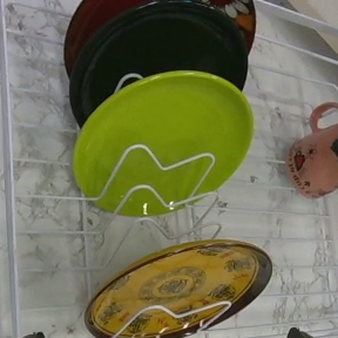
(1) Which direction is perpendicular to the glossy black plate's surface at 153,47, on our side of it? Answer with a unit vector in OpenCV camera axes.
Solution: x=0.34, y=0.72, z=-0.61
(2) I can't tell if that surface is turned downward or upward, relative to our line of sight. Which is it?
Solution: Down
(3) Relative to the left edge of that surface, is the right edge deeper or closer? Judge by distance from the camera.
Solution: Deeper
